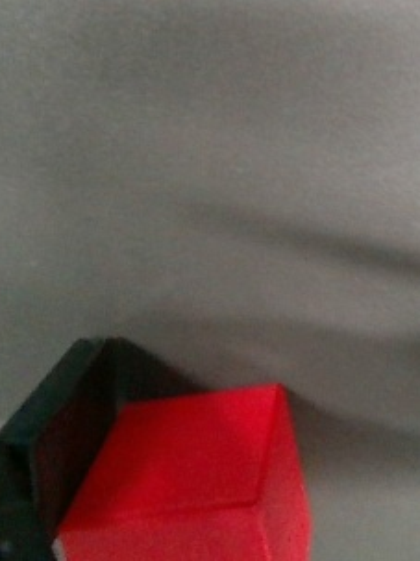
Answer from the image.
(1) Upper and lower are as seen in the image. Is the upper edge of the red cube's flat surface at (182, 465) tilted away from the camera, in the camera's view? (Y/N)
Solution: Y
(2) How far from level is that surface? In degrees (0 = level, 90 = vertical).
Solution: 90 deg
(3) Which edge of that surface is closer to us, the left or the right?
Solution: the right edge
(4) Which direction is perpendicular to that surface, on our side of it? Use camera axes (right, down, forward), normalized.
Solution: x=-0.19, y=-0.91, z=-0.37
